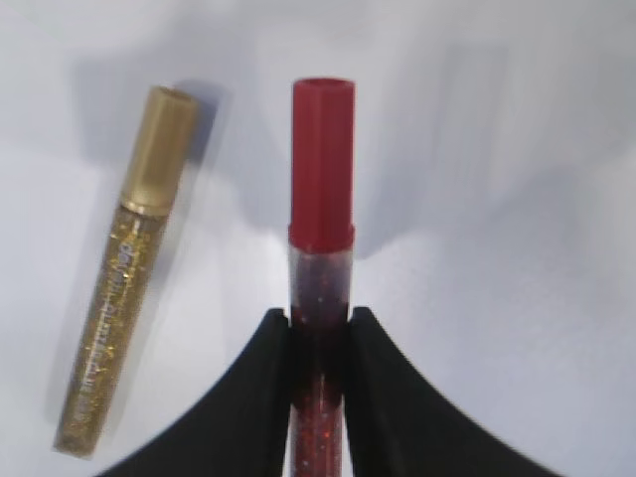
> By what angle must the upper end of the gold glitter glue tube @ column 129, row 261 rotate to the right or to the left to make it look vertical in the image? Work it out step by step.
Ends: upper column 177, row 91; lower column 73, row 456
Result: turn it 16° left
